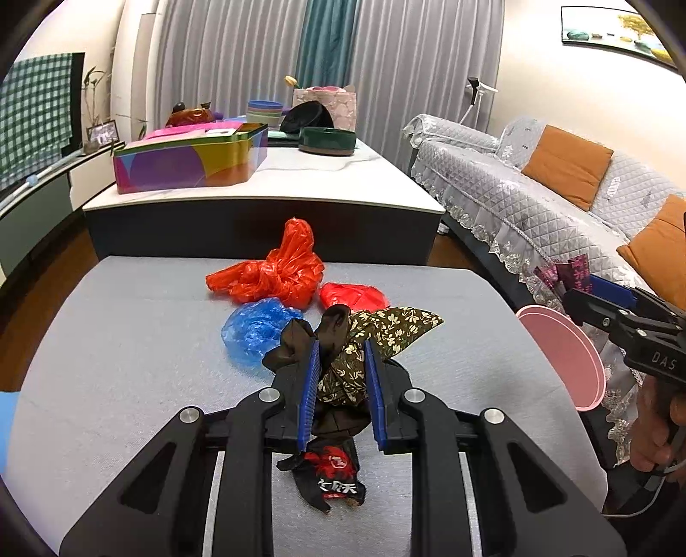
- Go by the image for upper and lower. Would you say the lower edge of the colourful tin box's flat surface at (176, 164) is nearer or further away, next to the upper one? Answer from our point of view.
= Further away
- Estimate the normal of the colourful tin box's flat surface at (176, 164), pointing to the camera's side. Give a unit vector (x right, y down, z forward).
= x=0.11, y=0.61, z=-0.79
